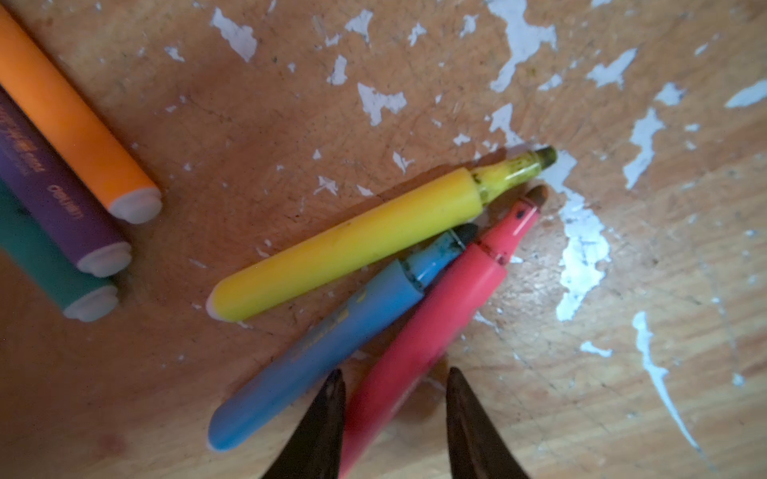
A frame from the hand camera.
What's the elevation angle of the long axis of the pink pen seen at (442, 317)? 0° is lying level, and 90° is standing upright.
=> 3 deg
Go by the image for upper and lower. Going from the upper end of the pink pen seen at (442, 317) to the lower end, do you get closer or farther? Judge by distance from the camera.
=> farther
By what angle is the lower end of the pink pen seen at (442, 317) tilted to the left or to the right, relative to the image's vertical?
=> 38 deg to the left
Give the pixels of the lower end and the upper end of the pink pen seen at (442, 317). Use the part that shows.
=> (328, 464) and (543, 186)
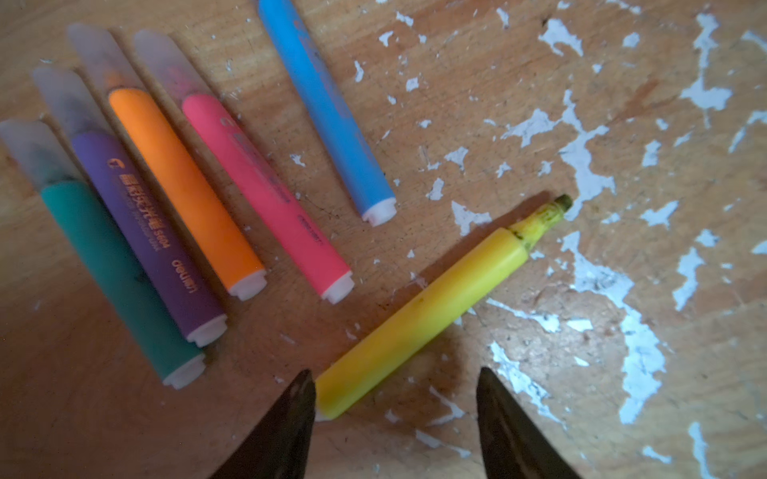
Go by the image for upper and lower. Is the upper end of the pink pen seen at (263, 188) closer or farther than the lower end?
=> farther
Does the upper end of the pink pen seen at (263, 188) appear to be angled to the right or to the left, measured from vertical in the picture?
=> to the left
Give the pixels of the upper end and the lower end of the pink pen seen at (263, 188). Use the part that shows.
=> (143, 30) and (345, 296)
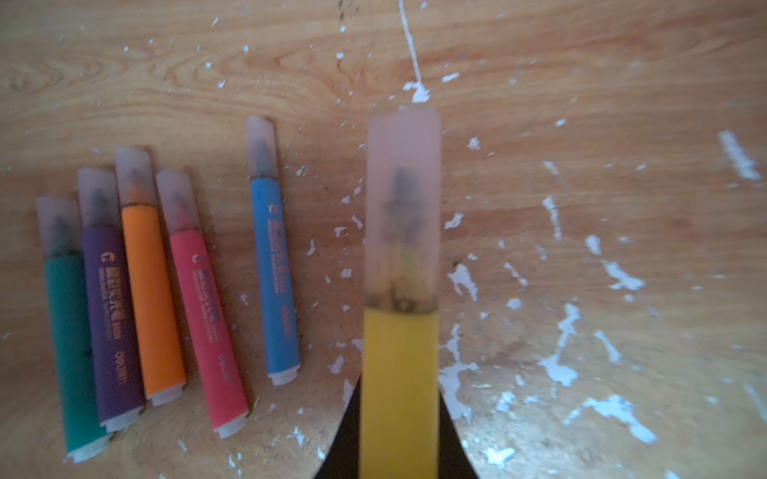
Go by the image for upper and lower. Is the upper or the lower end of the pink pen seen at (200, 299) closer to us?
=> the lower end
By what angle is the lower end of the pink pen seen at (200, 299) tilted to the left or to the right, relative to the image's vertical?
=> 14 deg to the right
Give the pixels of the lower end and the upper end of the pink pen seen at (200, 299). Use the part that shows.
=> (234, 433) and (168, 170)
